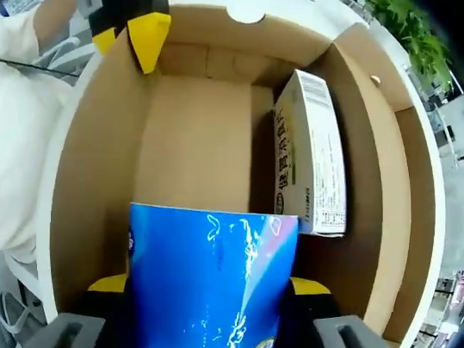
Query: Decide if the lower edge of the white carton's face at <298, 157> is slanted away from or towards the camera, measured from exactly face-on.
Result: towards
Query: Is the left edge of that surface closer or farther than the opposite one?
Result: farther
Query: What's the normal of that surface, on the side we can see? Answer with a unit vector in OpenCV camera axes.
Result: (-0.99, -0.10, -0.13)
